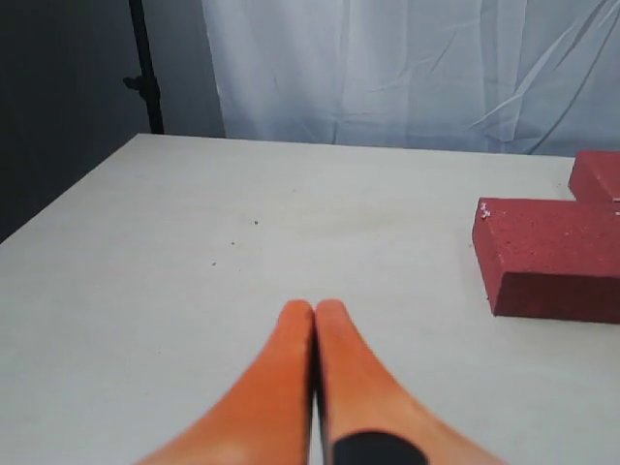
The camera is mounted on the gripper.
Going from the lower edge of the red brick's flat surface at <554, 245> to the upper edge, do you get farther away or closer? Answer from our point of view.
farther away
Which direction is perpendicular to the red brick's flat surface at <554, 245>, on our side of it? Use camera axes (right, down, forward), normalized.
(-0.03, -0.82, -0.57)
